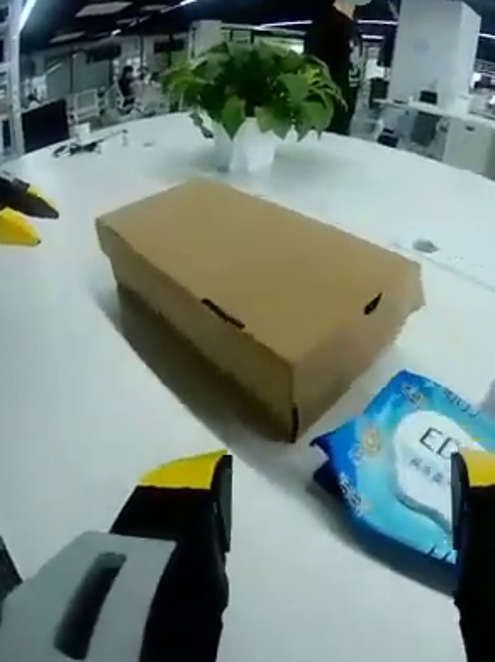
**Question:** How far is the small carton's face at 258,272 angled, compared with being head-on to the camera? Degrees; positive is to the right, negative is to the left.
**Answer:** -5

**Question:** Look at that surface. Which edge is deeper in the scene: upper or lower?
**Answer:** The upper edge.

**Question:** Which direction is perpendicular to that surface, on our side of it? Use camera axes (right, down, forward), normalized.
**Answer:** (-0.08, -0.72, -0.69)

